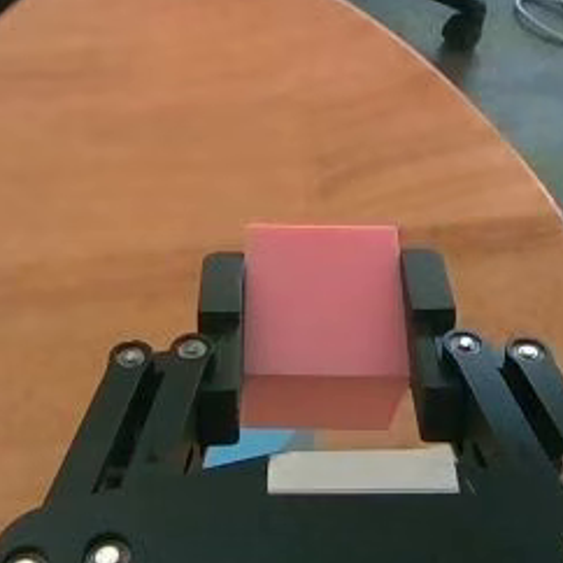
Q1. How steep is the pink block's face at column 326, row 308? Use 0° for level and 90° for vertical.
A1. 1 degree

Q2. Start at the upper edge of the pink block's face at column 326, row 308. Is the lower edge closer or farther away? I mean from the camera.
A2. closer

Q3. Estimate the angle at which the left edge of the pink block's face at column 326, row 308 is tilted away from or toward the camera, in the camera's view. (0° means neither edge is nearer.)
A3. 3 degrees toward

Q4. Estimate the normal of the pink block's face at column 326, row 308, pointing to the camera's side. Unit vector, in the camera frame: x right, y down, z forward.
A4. [0.01, -0.50, -0.87]

